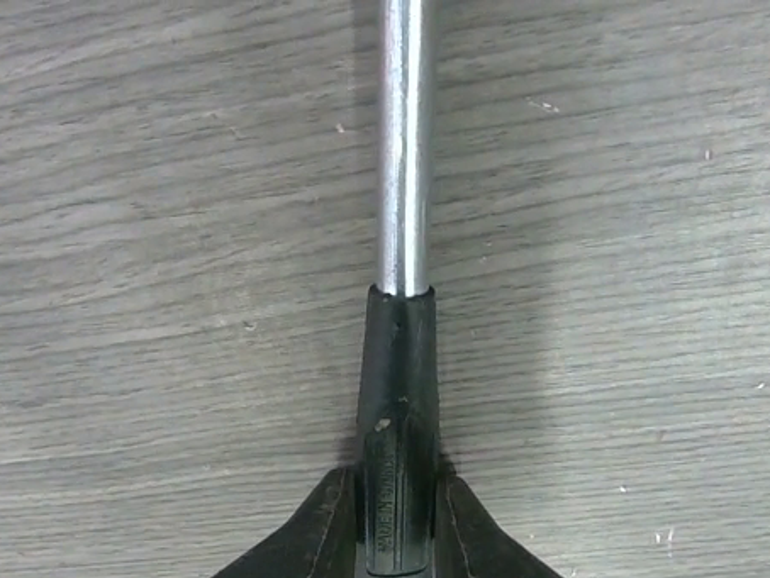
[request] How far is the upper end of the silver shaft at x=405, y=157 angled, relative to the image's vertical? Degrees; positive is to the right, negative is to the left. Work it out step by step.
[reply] Ends: upper x=408, y=0; lower x=402, y=295
Result: 1
